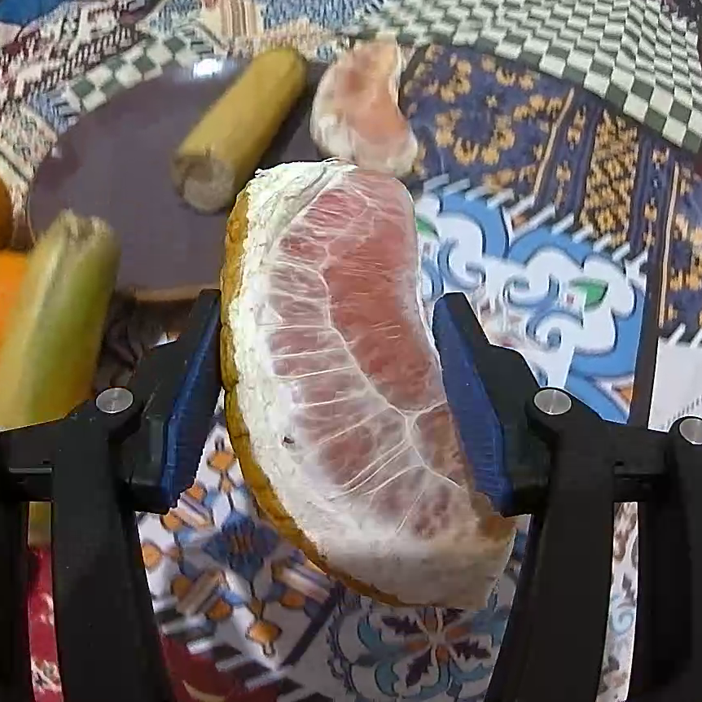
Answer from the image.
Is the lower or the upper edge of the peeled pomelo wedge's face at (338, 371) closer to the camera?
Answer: The lower edge
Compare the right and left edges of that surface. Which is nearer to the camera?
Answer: The left edge
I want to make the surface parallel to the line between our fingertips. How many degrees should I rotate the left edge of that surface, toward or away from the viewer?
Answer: Turn it away from the viewer by 11°
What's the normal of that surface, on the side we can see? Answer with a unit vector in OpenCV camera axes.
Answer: x=0.23, y=-0.39, z=-0.89
